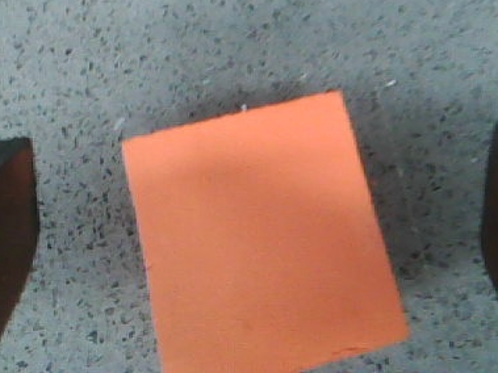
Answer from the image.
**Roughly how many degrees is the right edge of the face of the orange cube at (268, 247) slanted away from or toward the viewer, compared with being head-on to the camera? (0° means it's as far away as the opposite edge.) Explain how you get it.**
Normal (right, down, forward): x=0.07, y=-0.14, z=-0.99
Result: 6 deg away from the viewer

